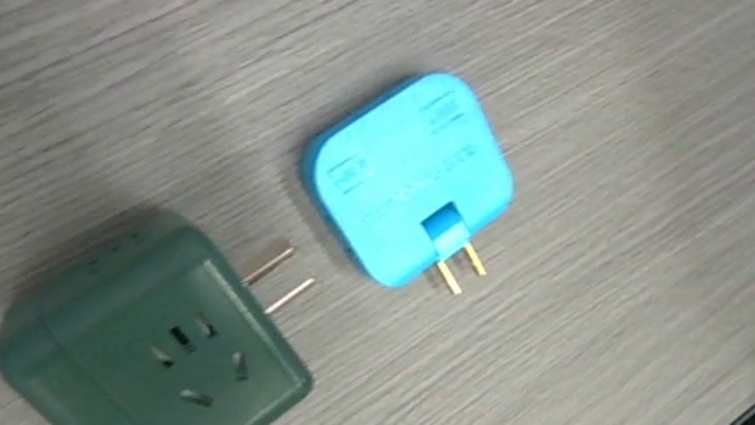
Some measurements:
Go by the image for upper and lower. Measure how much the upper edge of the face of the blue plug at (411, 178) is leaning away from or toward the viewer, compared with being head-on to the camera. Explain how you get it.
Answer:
Normal (right, down, forward): [0.35, 0.08, -0.93]
Result: toward the viewer by 3°
